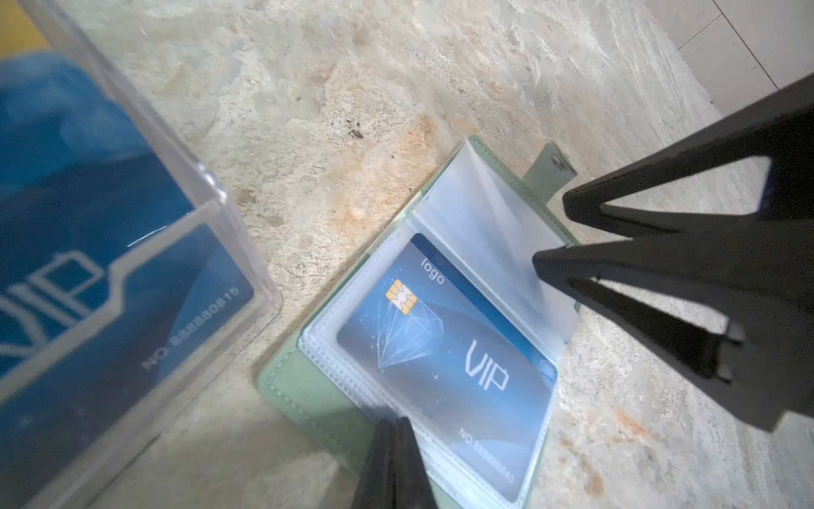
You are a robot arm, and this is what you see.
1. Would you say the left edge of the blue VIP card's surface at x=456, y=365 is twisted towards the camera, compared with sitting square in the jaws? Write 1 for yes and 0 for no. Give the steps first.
Normal (right, down, forward): [0.43, -0.35, -0.83]
Line between the fingertips: [1.00, 0.00, 0.06]
Result: 1
